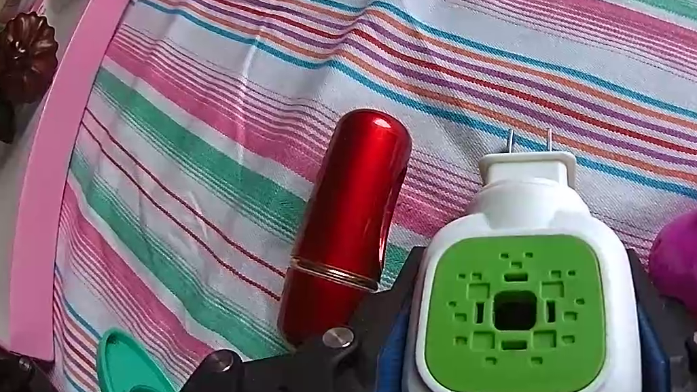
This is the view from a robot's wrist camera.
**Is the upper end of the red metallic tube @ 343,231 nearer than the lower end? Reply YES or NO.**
NO

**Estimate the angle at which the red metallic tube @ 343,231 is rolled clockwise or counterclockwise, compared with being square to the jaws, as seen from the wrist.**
Clockwise by 16°

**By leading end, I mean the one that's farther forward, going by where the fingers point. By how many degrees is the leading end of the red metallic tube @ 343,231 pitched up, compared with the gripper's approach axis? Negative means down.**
48

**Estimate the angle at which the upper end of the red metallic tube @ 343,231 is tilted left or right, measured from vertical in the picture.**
Right by 18°

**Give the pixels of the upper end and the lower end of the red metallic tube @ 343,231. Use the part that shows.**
387,114 and 309,350

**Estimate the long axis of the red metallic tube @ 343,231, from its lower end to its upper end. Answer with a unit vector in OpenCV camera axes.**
x=0.35, y=-0.91, z=0.23

